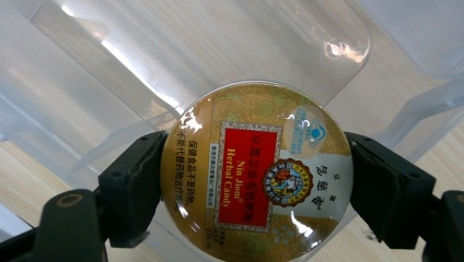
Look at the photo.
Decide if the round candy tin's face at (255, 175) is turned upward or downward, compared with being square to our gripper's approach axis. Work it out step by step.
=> Normal (right, down, forward): x=-0.03, y=0.15, z=-0.99
Fingers: x=-0.01, y=-0.31, z=0.95
Result: Upward.
